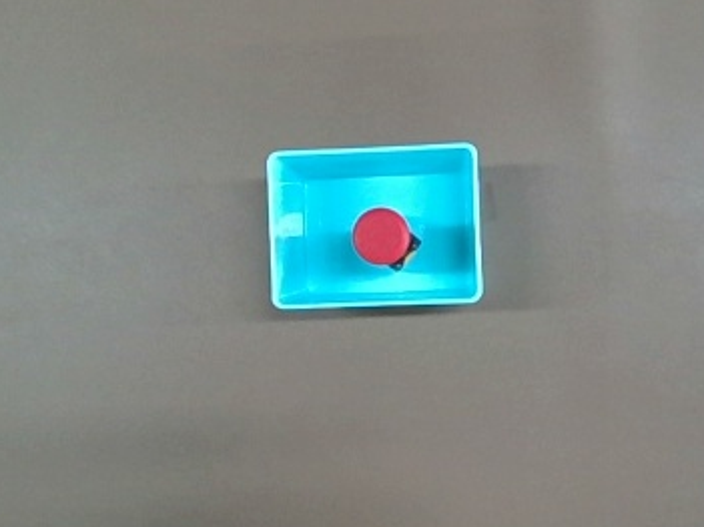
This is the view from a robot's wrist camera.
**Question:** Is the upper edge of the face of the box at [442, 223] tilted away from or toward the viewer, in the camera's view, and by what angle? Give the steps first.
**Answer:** Normal (right, down, forward): (-0.16, -0.04, -0.99)
Result: Away from the viewer by 5 deg.

